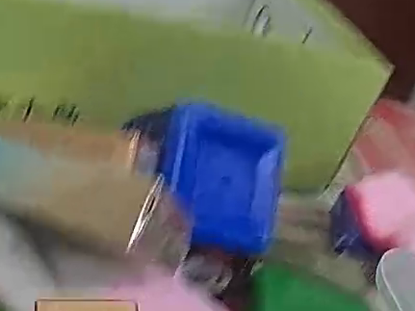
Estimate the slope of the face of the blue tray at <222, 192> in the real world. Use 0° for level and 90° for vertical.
42°
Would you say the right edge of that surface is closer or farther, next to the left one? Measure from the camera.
Farther
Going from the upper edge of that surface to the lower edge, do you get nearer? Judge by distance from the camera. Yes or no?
Yes
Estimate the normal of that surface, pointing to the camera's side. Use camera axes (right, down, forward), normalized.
x=0.57, y=-0.18, z=-0.80
